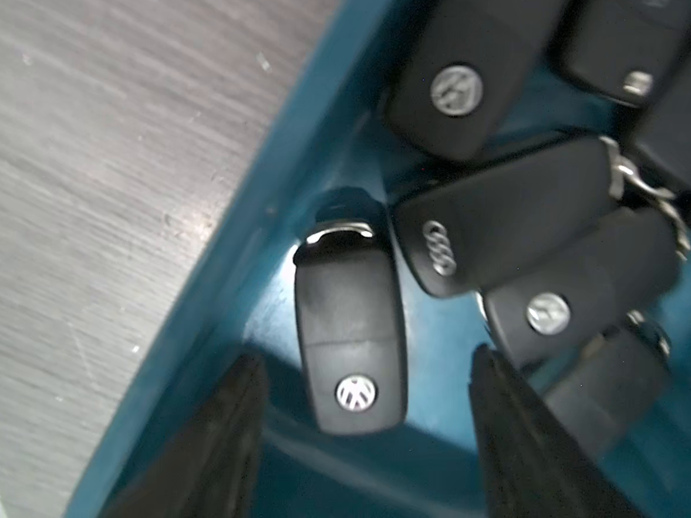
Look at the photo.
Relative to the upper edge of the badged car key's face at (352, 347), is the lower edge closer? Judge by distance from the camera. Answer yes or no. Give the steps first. Normal (right, down, forward): x=0.03, y=0.45, z=-0.89
Result: No.
